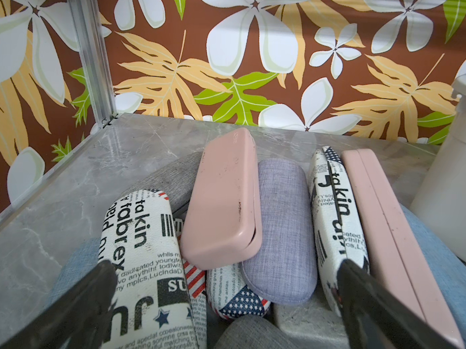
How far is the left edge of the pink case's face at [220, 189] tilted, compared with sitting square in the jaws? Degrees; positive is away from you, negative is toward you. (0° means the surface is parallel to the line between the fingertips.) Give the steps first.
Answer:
Normal (right, down, forward): (-0.45, -0.68, -0.58)
Line between the fingertips: (1.00, -0.01, 0.03)
Result: 28
